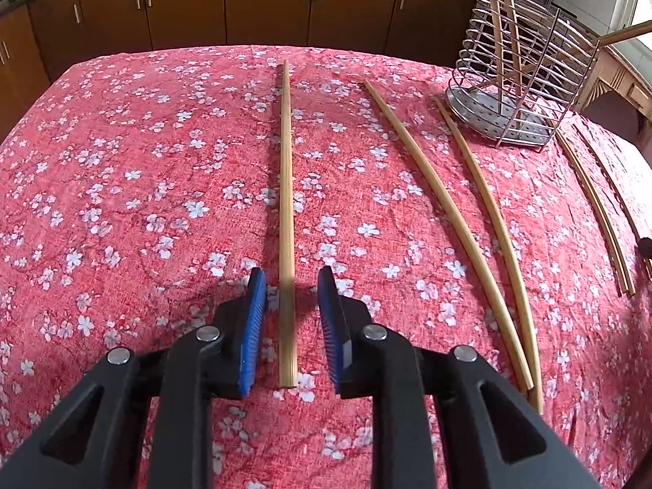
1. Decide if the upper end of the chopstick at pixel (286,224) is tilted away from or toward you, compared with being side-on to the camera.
away from me
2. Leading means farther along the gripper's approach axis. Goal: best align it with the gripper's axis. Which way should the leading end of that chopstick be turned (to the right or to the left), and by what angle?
turn it to the right by 1°
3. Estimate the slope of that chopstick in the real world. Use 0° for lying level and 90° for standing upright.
0°
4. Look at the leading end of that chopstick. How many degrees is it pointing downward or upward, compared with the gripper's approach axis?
upward by 36°
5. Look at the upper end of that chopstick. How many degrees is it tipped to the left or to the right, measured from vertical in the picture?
0°
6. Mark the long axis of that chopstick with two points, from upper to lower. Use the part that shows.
(285,60) and (288,388)
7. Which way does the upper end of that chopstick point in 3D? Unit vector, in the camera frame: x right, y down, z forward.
[-0.08, -0.86, 0.50]
